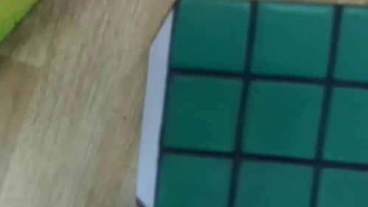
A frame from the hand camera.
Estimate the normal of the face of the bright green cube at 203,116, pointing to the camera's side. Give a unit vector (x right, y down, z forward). x=0.16, y=-0.11, z=-0.98
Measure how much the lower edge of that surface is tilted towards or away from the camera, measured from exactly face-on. 5° towards
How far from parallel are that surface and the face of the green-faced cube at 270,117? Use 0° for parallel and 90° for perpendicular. 2°
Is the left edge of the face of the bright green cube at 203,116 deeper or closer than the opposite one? Closer
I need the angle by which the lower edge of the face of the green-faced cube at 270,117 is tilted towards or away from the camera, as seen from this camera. 4° towards
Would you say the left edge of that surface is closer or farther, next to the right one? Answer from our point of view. Closer
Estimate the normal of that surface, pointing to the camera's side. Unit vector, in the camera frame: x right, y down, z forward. x=0.19, y=-0.10, z=-0.98
